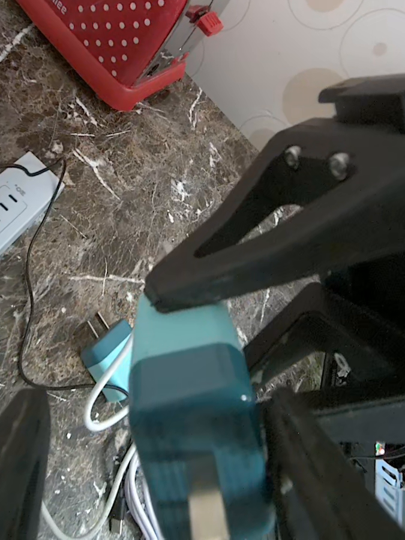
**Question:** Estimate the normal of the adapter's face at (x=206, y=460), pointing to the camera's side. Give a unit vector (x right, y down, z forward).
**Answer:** [0.08, 0.47, -0.88]

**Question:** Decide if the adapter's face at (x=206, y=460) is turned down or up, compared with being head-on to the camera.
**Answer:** down

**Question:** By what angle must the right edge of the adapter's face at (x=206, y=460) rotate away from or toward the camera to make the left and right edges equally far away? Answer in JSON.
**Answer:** {"turn": "toward", "degrees": 6}

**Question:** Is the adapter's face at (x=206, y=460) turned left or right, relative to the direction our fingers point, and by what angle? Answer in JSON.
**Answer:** {"direction": "left", "degrees": 2}

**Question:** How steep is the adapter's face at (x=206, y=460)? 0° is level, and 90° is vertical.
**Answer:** 61°

